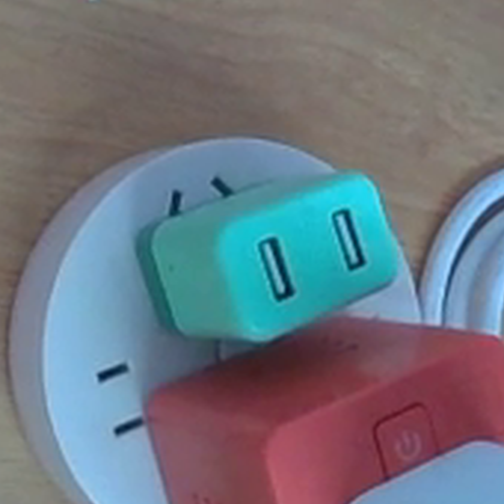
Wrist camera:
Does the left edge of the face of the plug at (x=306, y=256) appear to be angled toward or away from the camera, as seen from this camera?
toward the camera

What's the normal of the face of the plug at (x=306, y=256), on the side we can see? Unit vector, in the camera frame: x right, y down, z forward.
[0.46, -0.03, -0.89]

